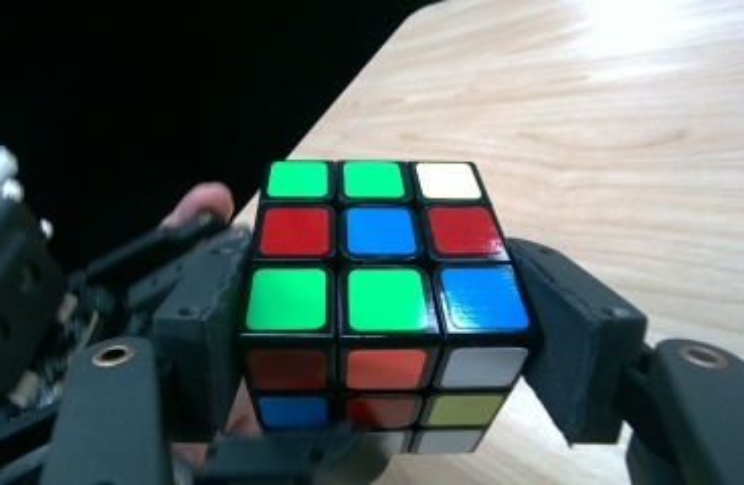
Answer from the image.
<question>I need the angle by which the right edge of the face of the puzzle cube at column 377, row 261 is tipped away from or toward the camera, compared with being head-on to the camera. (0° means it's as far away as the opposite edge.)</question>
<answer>7° away from the camera.</answer>
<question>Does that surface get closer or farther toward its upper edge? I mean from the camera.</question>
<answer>Farther.</answer>
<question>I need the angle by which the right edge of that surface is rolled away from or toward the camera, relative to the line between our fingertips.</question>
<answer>2° away from the camera.</answer>
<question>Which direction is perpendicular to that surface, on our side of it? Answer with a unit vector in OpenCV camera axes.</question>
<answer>(0.09, -0.67, -0.74)</answer>
